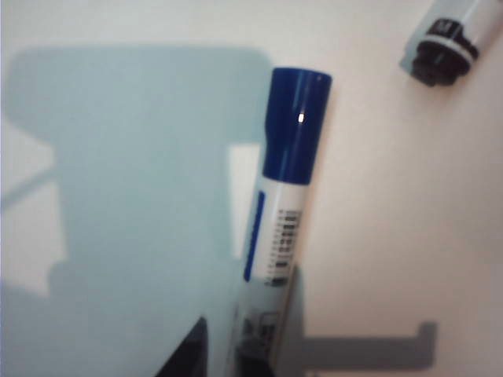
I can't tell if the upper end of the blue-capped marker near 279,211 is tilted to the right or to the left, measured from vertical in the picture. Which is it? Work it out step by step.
Ends: upper 305,69; lower 251,359
Result: right

